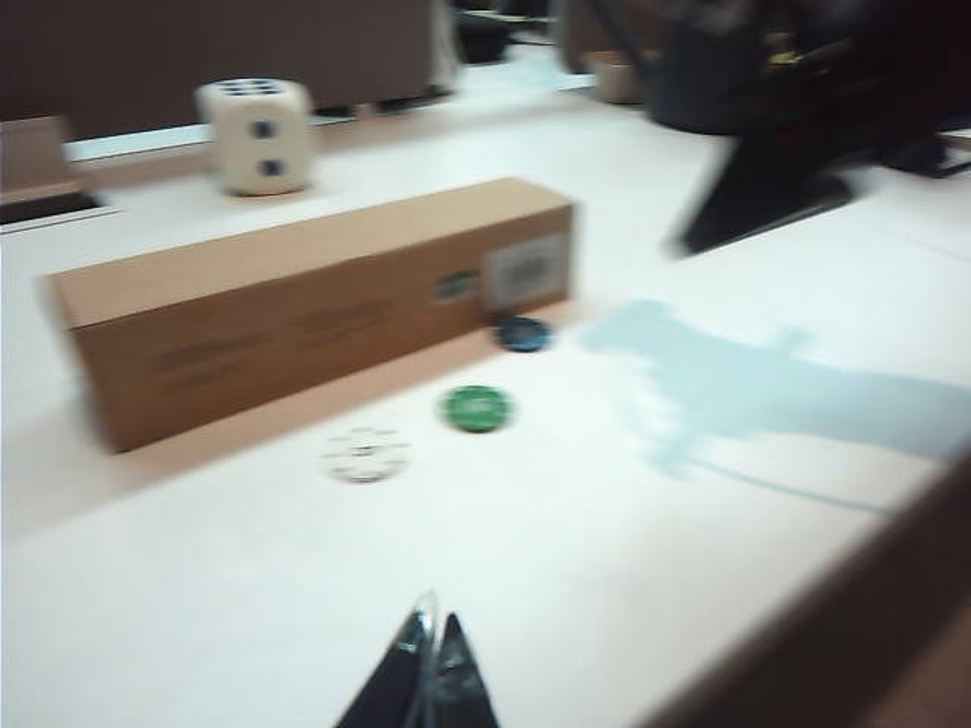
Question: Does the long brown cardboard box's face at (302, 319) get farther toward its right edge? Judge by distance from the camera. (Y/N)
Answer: Y

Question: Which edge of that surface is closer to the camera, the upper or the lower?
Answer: the upper edge

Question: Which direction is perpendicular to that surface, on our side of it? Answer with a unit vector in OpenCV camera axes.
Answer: x=0.59, y=0.42, z=-0.69

